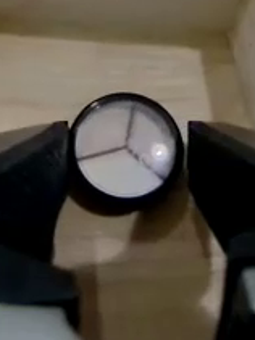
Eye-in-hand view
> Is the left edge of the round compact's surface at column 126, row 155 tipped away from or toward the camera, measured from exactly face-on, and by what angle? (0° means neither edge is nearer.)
Toward the camera by 4°.
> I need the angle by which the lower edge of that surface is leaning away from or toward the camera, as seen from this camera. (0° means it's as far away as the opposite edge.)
Toward the camera by 11°.
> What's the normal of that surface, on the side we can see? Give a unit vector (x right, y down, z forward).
(0.07, -0.14, -0.99)
